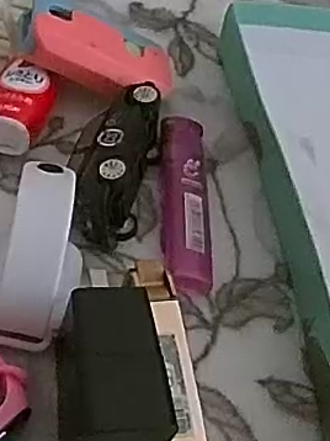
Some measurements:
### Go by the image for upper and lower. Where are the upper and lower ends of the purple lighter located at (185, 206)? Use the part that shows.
(177, 115) and (188, 296)

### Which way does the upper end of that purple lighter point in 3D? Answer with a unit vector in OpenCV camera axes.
[-0.02, -0.82, 0.57]

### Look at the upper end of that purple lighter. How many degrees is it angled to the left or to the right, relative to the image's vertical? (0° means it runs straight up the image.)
3 degrees left.

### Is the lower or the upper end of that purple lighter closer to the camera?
Lower.

